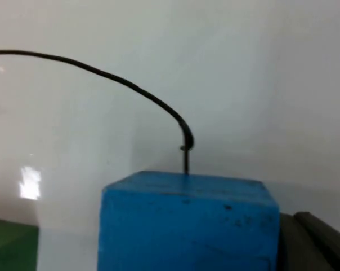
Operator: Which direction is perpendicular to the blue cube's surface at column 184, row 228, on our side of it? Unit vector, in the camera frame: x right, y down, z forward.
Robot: (-0.13, 0.00, -0.99)
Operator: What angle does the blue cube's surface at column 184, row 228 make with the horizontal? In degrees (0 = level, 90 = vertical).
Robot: 1°.
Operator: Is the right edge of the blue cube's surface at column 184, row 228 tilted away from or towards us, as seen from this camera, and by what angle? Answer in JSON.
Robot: {"direction": "towards", "degrees": 5}
